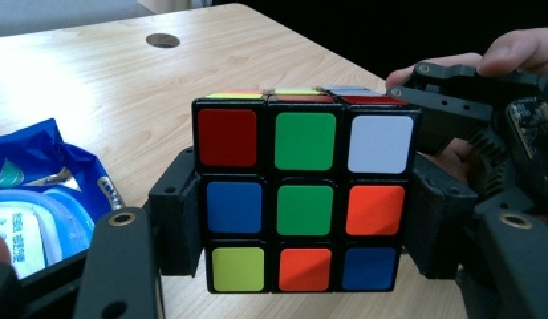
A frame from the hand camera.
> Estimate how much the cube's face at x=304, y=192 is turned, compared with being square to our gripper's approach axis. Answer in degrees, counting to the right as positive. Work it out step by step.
Normal (right, down, forward): (0.01, 0.24, -0.97)
Fingers: (-0.03, -0.30, 0.95)
Result: -1
